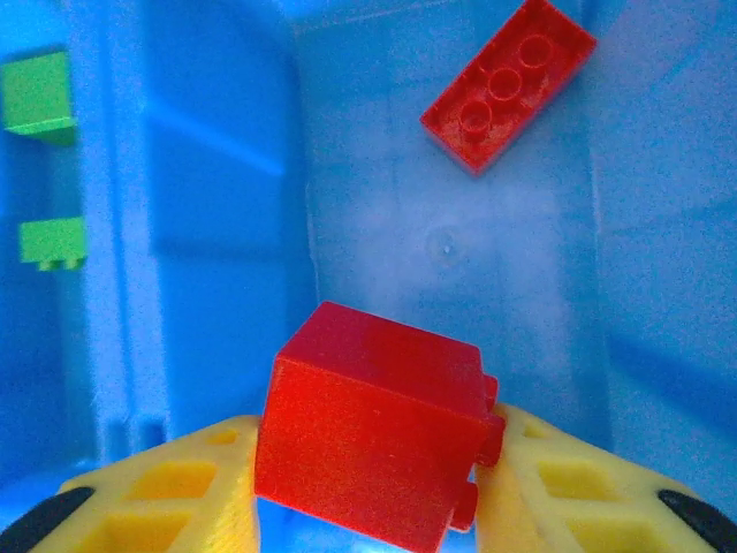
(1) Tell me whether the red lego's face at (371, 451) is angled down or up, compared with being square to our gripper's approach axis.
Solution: Up
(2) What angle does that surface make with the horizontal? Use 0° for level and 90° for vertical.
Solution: 10°
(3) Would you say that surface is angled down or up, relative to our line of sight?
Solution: Down
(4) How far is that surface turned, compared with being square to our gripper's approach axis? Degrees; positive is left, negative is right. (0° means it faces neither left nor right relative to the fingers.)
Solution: 8
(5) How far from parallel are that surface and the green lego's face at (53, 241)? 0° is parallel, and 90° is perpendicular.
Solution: 13°
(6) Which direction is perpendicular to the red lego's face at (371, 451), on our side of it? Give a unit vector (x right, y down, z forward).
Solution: [-0.13, 0.19, -0.97]
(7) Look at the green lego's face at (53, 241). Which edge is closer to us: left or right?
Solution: The right edge
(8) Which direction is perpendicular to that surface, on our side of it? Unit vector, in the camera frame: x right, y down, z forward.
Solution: [-0.23, -0.01, -0.97]
